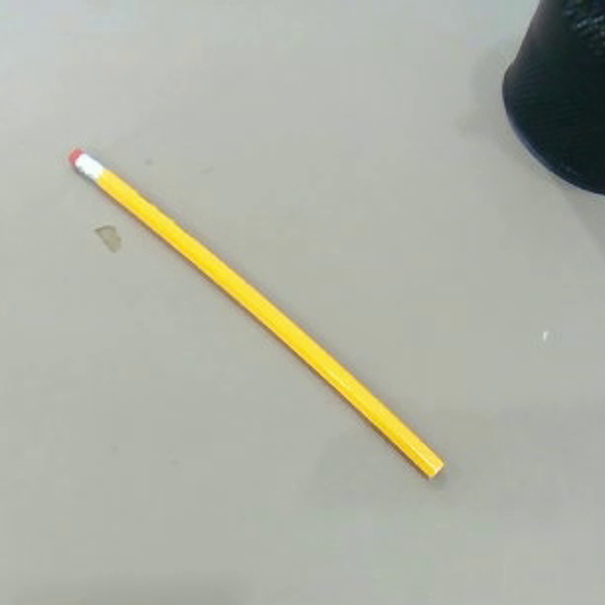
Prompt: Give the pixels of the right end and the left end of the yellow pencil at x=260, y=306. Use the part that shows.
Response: x=437, y=471 and x=72, y=153

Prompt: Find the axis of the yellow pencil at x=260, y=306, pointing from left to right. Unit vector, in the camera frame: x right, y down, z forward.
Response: [0.74, 0.64, -0.21]

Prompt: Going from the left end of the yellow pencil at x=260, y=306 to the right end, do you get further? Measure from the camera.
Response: nope

